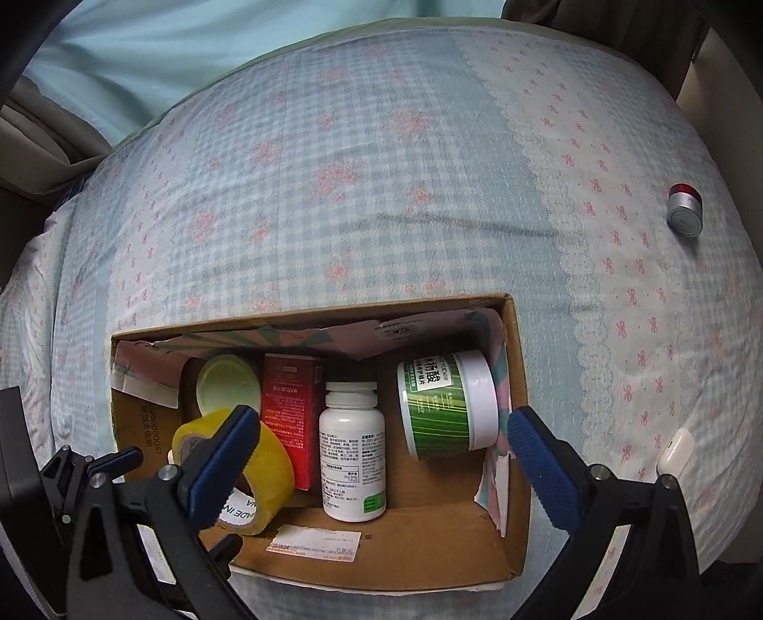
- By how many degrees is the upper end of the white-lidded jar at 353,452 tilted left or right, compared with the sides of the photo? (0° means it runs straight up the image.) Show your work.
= Ends: upper 352,382; lower 355,522
Result: Left by 1°.
